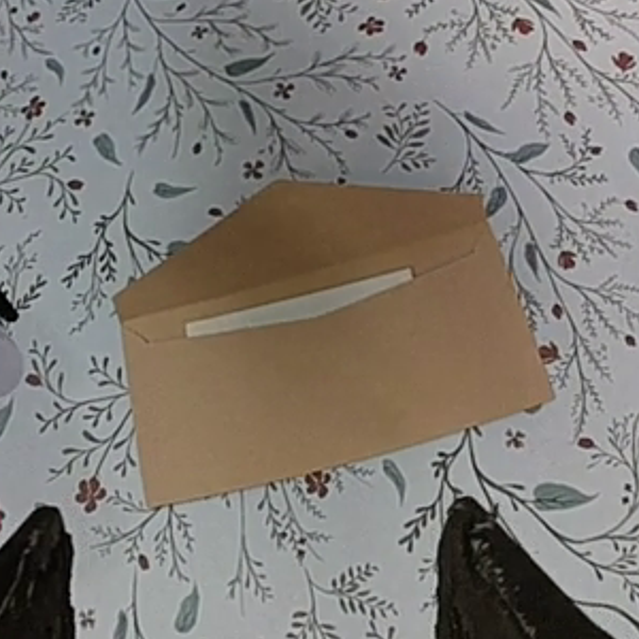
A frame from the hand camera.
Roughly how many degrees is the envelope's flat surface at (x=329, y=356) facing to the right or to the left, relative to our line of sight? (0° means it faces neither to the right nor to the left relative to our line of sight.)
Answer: To the left by 5°.
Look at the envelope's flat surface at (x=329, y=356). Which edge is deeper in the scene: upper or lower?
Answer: The upper edge.
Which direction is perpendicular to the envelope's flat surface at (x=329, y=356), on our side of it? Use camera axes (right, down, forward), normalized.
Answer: x=-0.10, y=-0.33, z=-0.94
